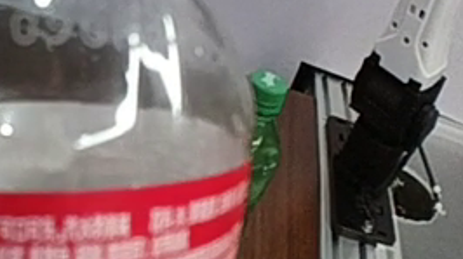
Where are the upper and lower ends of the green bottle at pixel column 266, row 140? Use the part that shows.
column 272, row 72 and column 258, row 208
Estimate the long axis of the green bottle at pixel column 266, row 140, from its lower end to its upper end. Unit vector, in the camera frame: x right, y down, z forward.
x=0.06, y=-0.87, z=-0.48
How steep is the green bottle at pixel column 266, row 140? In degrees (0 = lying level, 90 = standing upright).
74 degrees.
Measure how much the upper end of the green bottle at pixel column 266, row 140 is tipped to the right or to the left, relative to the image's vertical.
6 degrees right.
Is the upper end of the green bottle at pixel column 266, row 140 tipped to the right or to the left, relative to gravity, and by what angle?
16 degrees left.
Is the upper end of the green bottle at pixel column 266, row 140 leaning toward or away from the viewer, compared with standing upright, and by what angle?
2 degrees away.
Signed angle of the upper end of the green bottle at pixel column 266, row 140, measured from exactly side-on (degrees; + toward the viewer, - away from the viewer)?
30
